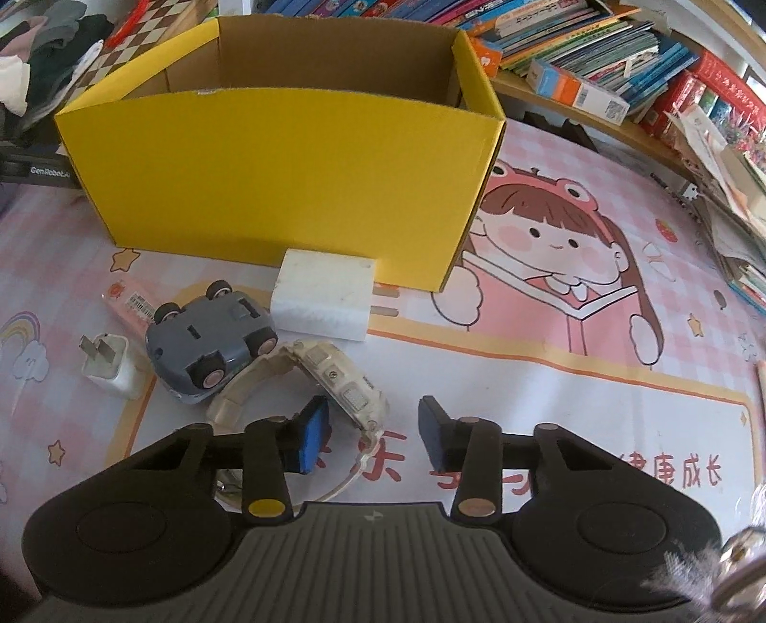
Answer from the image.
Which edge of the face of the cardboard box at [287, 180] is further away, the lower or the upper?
the lower edge
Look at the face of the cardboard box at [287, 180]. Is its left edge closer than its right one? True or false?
false
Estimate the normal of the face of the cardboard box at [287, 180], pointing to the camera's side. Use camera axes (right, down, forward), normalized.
(-0.11, 0.83, -0.54)
